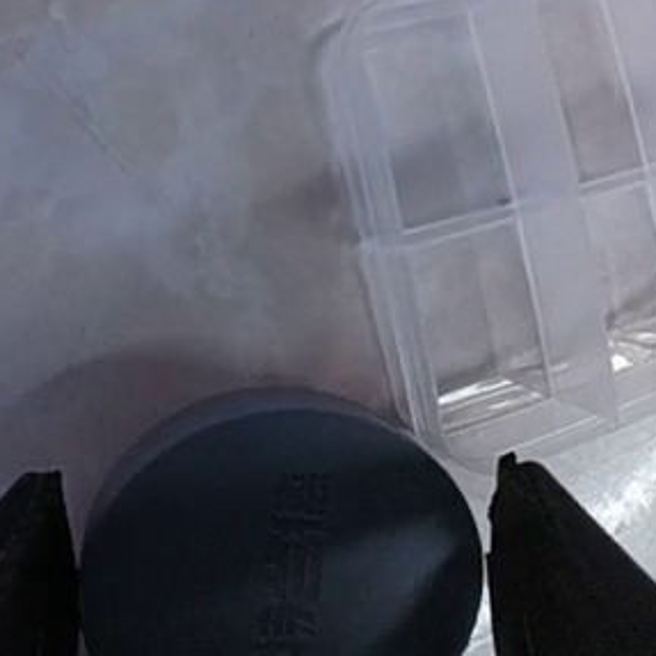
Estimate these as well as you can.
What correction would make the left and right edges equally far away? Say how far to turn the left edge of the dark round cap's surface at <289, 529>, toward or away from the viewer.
turn it 7° away from the viewer
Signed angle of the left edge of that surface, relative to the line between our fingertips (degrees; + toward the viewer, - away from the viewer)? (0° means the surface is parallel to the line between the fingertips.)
6
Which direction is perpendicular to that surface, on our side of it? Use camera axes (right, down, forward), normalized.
(0.17, -0.03, -0.98)
